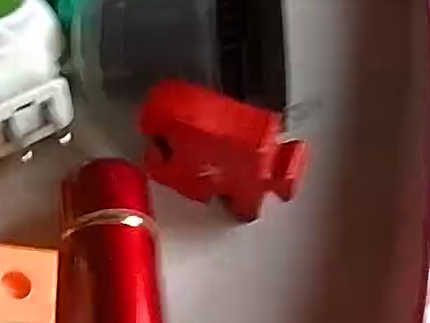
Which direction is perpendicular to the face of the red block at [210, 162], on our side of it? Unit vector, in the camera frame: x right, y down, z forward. x=-0.31, y=0.65, z=-0.69
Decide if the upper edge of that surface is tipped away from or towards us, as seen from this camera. Towards
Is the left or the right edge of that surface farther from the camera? Left
